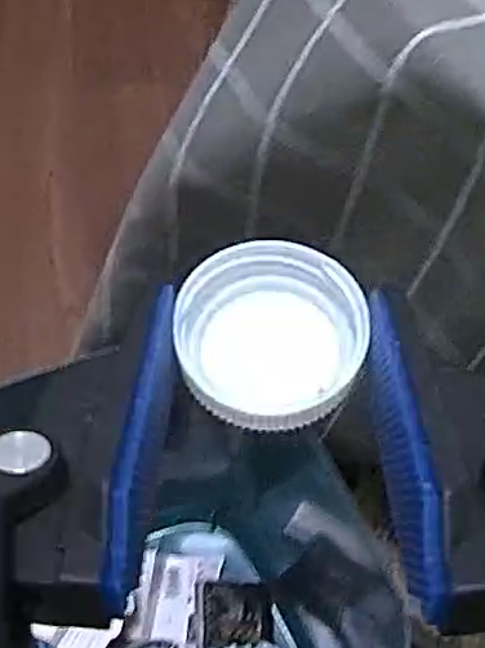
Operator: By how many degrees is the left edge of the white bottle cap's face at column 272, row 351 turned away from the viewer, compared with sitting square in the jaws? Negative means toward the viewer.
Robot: -5
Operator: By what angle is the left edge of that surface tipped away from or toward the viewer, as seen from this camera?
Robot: 7° toward.
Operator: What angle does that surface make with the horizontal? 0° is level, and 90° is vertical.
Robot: 13°.
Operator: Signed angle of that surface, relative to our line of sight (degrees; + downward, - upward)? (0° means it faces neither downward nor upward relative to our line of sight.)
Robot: -15
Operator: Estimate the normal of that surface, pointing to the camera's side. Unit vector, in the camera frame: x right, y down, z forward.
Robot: [0.08, -0.29, -0.95]
